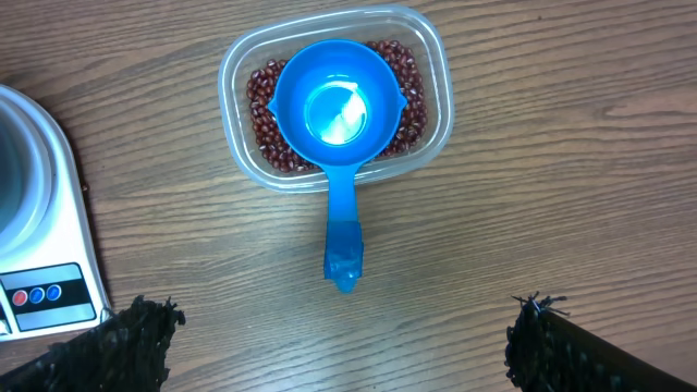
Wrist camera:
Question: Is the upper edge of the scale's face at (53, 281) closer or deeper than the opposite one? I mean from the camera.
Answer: closer

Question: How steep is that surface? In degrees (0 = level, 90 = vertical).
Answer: 6°

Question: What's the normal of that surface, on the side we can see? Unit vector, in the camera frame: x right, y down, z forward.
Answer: x=0.06, y=0.20, z=-0.98

